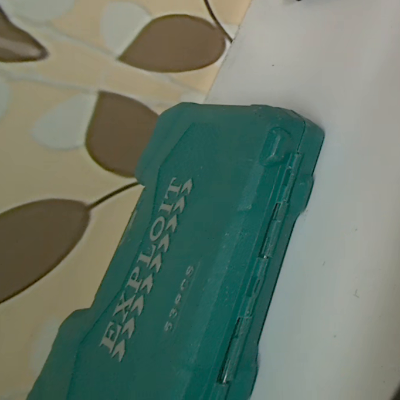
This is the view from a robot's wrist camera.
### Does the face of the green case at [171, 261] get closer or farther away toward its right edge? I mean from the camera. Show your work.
Normal (right, down, forward): x=-0.85, y=-0.21, z=-0.48
Result: closer

